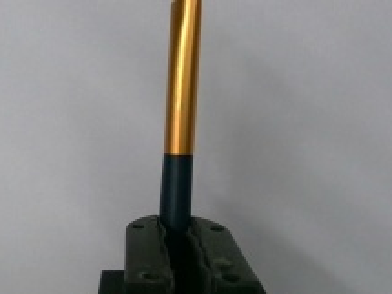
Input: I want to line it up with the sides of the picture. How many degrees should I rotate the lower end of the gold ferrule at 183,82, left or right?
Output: Turn it right by 4°.
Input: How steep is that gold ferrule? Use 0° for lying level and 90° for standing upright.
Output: 21°.
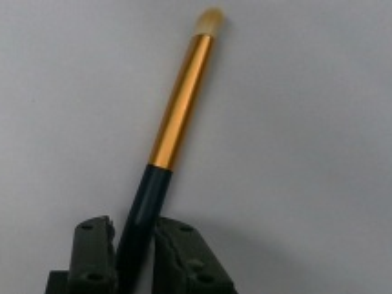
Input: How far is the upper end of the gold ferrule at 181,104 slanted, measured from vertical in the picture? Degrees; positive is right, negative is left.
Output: 19
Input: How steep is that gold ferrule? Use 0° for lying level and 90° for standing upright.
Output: 1°.
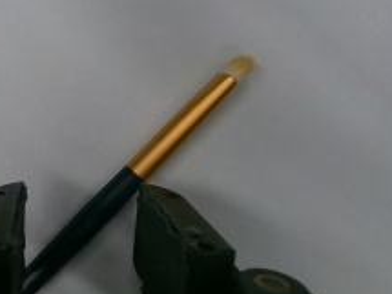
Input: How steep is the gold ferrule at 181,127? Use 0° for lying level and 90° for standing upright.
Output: 3°.
